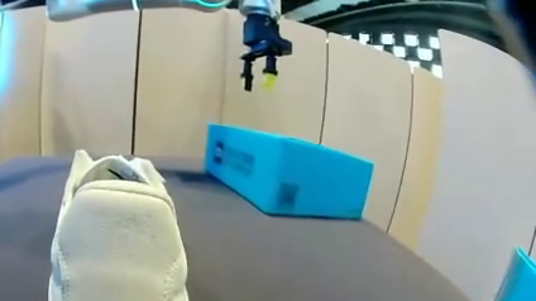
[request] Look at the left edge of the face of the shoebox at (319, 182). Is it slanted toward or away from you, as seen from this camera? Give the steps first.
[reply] Normal (right, down, forward): (0.53, 0.16, -0.83)
Result: toward me
